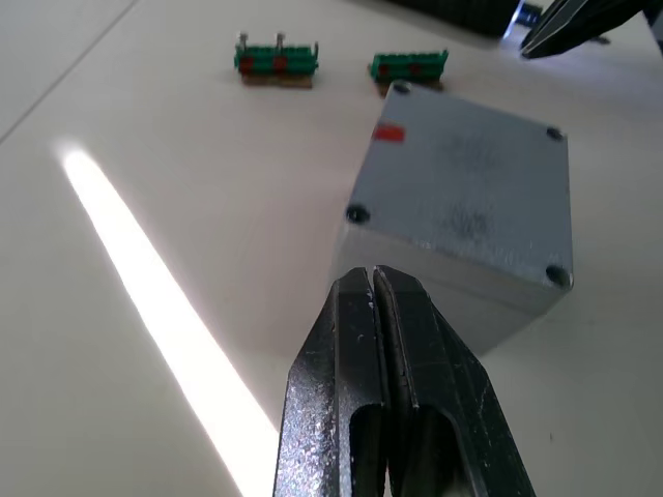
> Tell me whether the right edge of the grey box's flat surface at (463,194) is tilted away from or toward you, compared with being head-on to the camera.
away
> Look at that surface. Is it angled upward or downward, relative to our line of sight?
up
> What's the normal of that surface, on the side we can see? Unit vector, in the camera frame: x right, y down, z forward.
x=0.11, y=-0.56, z=-0.82
